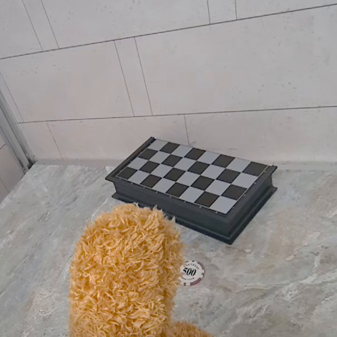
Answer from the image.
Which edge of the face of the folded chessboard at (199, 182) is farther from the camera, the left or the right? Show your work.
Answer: Normal (right, down, forward): (-0.22, -0.81, -0.55)
Result: left
